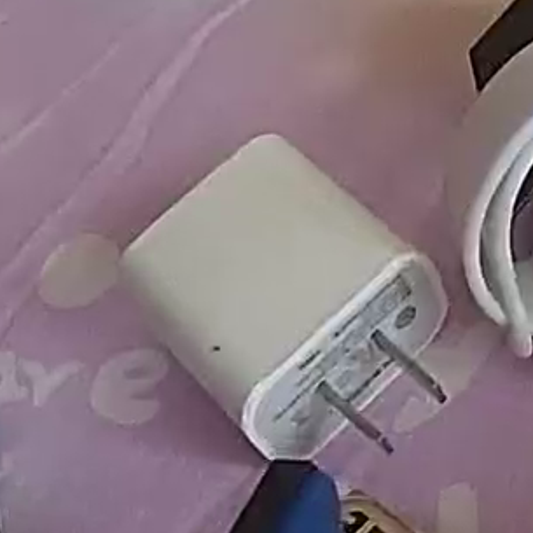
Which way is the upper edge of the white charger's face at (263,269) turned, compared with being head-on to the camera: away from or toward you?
away from me

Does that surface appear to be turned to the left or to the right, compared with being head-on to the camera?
to the left

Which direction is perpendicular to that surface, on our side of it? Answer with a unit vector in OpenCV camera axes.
(-0.32, -0.56, -0.76)

